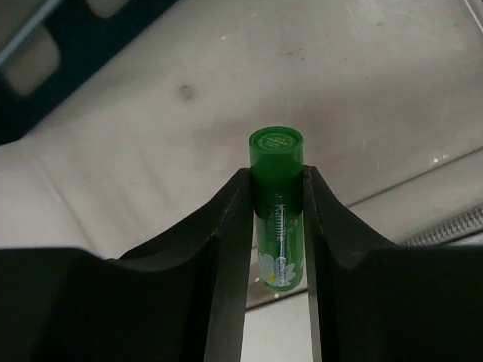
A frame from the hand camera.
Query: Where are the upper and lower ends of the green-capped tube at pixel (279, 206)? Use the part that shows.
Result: (277, 126) and (281, 292)
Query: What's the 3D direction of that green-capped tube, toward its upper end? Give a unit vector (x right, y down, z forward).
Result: (-0.06, -0.87, -0.49)
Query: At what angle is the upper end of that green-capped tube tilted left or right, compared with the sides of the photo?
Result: 2 degrees left
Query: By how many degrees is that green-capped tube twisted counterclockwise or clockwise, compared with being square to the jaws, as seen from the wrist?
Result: 0 degrees
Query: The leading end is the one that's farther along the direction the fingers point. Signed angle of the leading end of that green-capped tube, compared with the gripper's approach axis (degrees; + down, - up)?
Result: -61
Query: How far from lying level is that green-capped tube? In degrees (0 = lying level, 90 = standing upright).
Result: 6 degrees
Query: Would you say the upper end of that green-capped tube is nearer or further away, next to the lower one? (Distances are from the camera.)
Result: nearer
